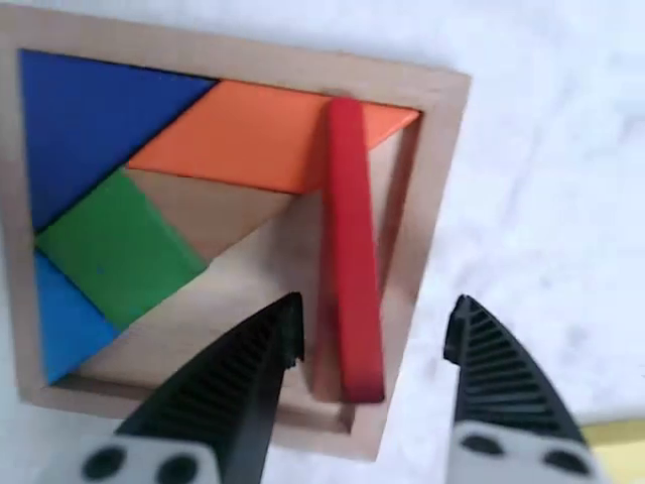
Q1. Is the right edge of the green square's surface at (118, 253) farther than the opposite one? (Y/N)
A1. N

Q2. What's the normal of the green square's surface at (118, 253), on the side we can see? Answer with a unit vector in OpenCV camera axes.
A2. (-0.08, 0.35, -0.93)

